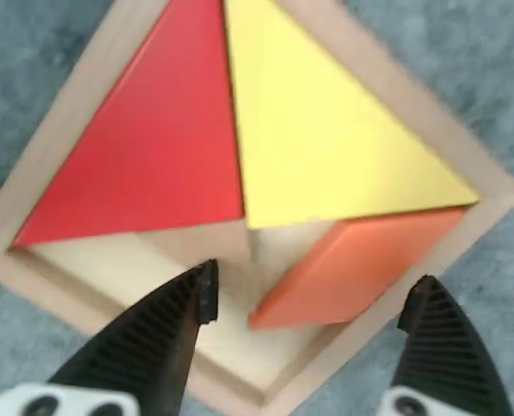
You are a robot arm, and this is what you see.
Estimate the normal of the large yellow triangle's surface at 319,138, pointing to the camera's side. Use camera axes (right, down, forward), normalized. x=0.07, y=0.37, z=-0.93
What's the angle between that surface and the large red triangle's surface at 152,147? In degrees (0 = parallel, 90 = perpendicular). 2 deg
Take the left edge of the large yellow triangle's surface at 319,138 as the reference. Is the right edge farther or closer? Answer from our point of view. farther
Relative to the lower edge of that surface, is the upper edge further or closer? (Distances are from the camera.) closer
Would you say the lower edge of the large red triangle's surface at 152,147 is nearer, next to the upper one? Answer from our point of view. no
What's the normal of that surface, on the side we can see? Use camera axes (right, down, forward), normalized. x=0.05, y=0.38, z=-0.92
